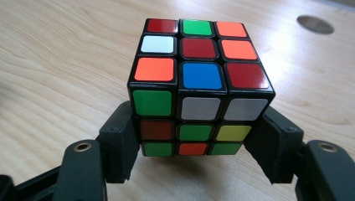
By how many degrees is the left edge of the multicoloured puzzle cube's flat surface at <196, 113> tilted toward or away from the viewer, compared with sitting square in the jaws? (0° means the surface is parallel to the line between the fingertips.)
0°.
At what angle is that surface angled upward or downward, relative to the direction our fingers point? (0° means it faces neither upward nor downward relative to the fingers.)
Downward by 27°.
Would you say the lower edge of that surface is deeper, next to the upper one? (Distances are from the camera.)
Yes.
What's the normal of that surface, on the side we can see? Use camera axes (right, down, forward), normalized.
x=0.00, y=0.70, z=-0.71
